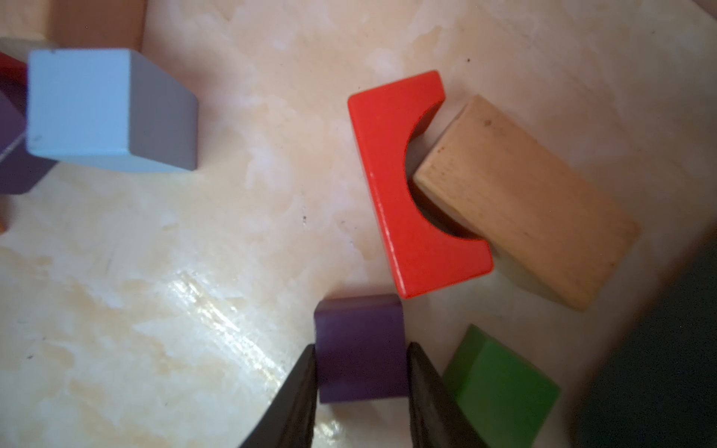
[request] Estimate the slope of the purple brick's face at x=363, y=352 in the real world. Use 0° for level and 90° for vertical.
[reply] 2°
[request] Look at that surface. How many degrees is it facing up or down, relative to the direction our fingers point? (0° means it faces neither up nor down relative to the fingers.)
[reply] up by 28°
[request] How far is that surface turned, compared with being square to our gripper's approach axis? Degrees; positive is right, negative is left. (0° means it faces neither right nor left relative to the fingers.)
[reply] 2
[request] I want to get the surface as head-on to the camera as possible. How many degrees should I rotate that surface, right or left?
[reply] turn it left by 2°
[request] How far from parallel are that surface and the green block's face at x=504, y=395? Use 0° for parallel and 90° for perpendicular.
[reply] 5°
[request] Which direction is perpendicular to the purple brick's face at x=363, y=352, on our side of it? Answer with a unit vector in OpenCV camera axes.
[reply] x=0.02, y=0.01, z=-1.00
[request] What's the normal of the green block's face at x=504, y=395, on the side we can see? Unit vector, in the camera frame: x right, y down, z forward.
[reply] x=-0.04, y=-0.06, z=-1.00
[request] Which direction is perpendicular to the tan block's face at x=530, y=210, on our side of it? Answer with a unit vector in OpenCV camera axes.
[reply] x=-0.01, y=-0.01, z=-1.00
